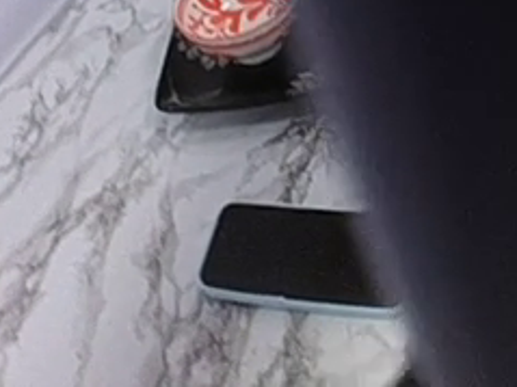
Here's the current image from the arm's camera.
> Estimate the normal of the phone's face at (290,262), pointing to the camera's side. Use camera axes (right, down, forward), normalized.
x=-0.35, y=-0.55, z=-0.76
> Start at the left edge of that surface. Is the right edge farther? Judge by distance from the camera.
No.
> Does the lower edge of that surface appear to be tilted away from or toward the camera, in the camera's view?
Toward the camera.
